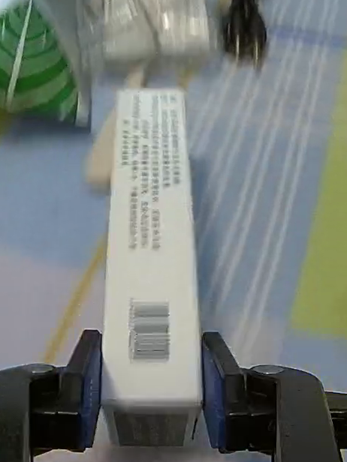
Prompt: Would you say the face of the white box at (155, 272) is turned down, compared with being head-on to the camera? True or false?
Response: false

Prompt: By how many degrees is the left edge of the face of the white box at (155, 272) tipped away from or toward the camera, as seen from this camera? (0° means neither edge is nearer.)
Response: 0°

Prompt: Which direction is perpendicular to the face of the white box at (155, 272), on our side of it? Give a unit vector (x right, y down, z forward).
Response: [0.03, -0.64, -0.77]

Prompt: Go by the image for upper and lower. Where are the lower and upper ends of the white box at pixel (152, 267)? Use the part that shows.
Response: (152, 446) and (153, 88)

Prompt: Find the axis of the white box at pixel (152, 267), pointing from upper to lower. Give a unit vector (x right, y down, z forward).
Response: [0.02, 0.77, -0.64]

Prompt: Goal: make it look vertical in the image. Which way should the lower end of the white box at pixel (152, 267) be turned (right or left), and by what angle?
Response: 0°

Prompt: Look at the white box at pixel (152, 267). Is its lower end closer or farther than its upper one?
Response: closer

